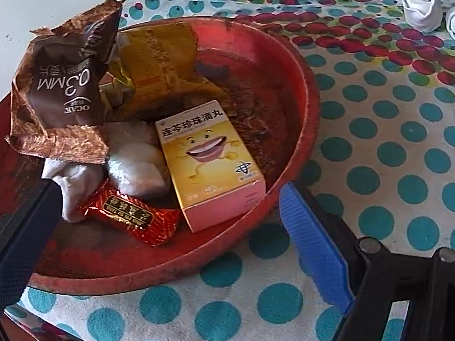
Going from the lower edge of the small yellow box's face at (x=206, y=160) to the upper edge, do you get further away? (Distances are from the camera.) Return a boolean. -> True
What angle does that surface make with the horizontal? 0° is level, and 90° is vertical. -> 2 degrees
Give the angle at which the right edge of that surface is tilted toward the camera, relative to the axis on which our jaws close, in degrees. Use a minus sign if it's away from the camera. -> 16
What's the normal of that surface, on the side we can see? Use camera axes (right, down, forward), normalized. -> (-0.14, -0.62, -0.77)
